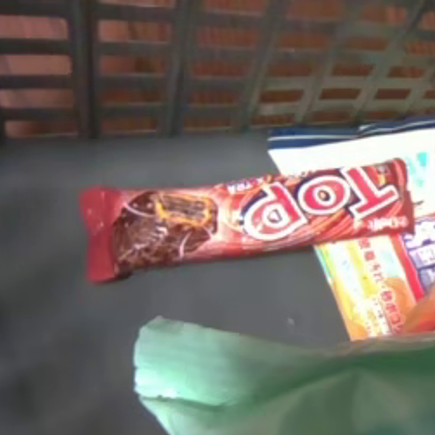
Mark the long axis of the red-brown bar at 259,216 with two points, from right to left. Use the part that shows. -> 410,194 and 76,243
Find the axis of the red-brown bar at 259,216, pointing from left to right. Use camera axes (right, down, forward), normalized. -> x=0.98, y=-0.19, z=0.04
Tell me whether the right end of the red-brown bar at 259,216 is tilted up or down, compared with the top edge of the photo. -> up
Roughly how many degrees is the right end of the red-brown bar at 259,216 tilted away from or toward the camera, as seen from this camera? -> away by 6°
